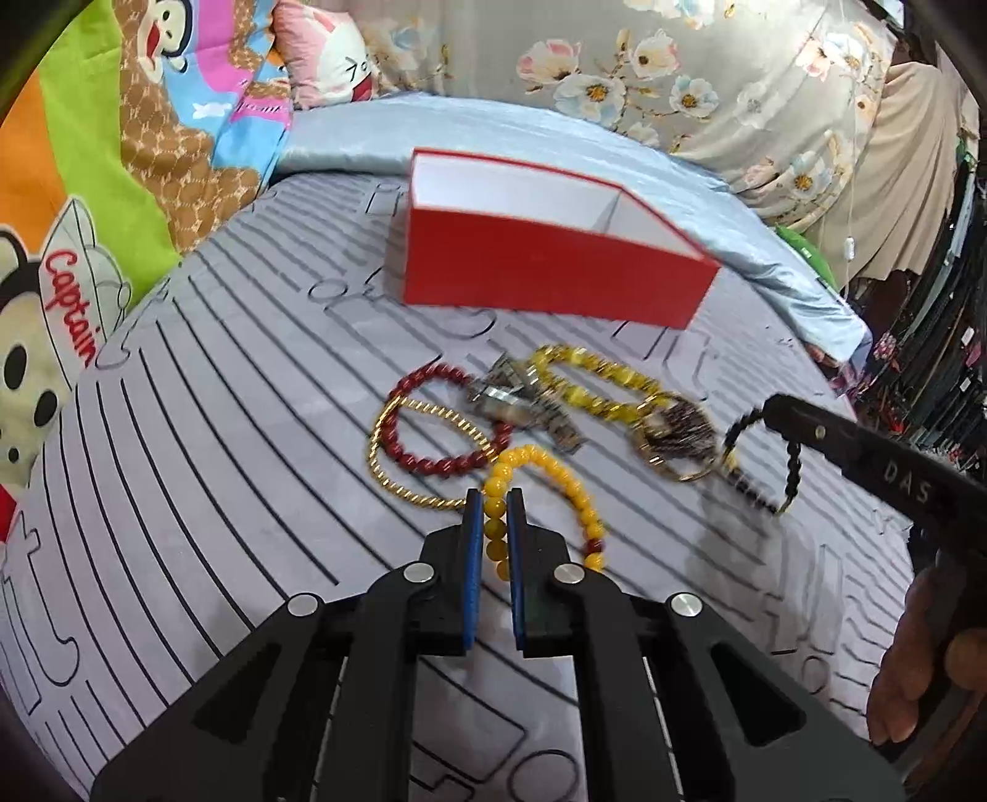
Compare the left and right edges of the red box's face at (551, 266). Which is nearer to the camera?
Left

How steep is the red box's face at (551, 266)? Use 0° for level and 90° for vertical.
90 degrees

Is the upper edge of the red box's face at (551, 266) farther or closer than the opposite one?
Closer

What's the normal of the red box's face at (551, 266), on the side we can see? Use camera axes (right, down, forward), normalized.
[0.17, 0.76, -0.62]

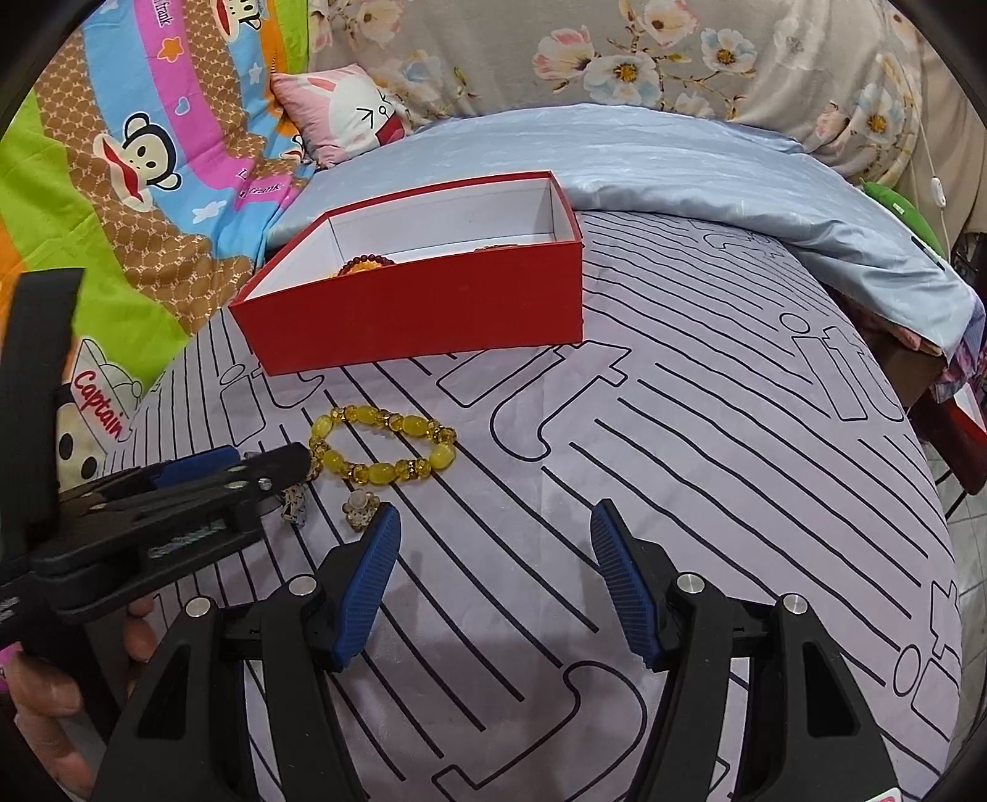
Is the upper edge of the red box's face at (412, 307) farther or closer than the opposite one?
Closer

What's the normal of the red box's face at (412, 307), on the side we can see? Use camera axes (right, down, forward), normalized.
[-0.03, 0.74, -0.67]

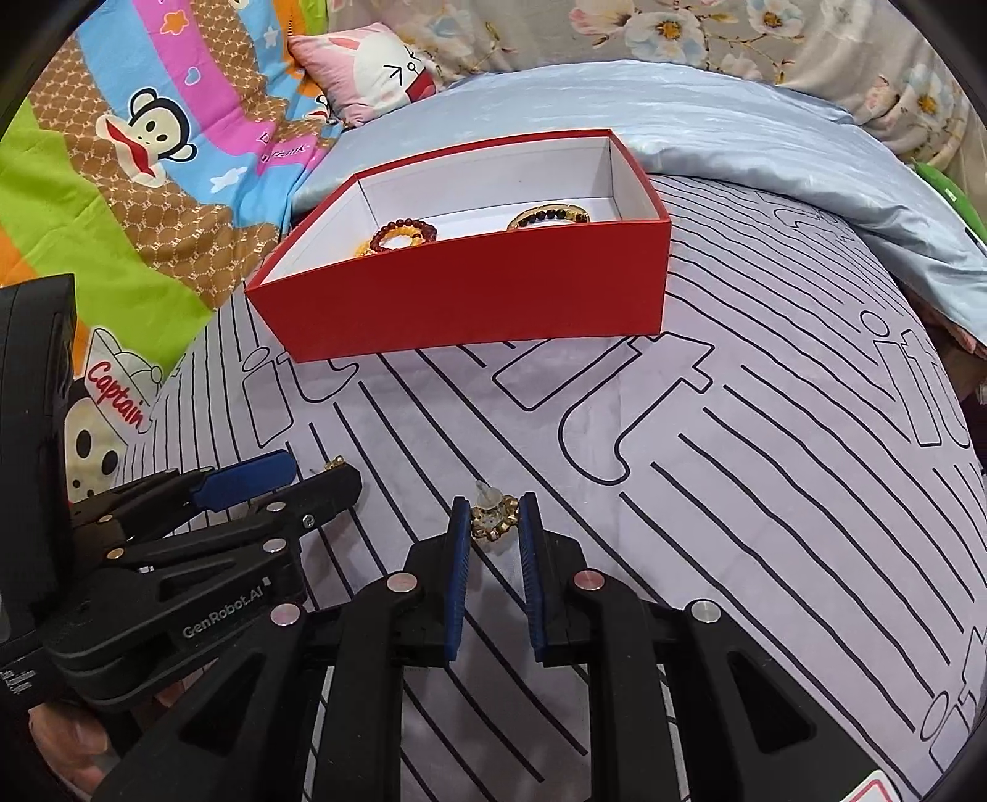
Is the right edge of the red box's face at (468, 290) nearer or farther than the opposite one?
Nearer

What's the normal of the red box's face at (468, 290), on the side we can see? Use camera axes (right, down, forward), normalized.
[-0.10, 0.82, -0.57]

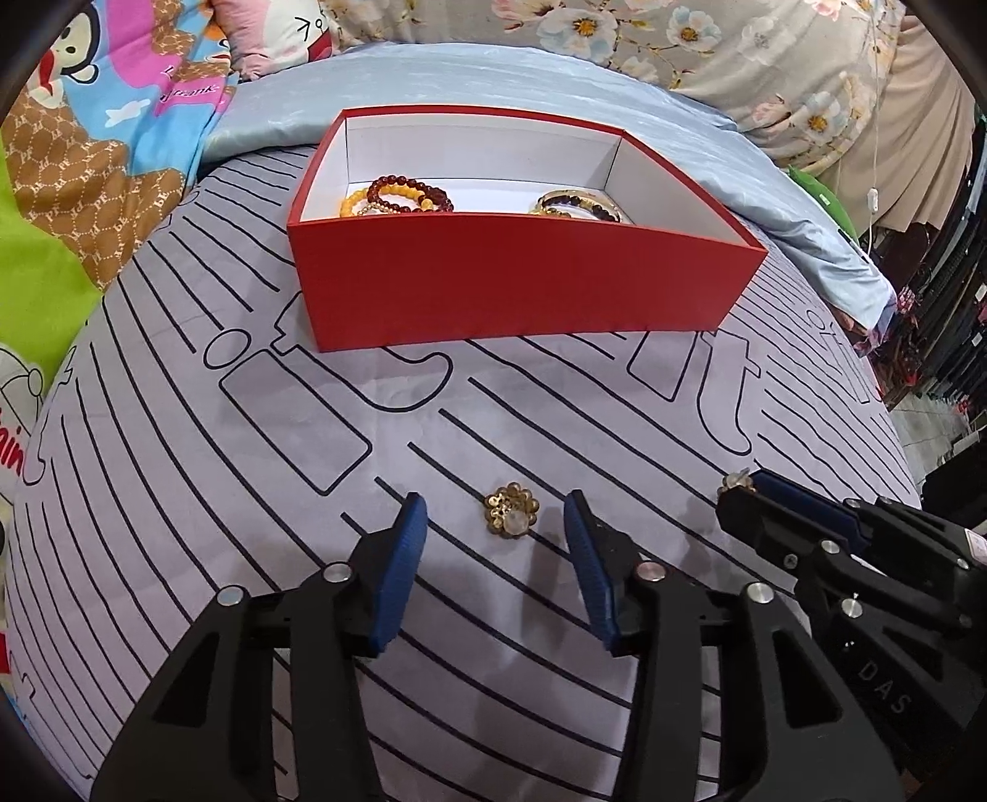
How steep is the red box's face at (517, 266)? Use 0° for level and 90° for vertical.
90 degrees

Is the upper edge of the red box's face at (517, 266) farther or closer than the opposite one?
Closer

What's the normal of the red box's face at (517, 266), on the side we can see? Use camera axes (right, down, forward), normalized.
[0.21, 0.84, -0.49]

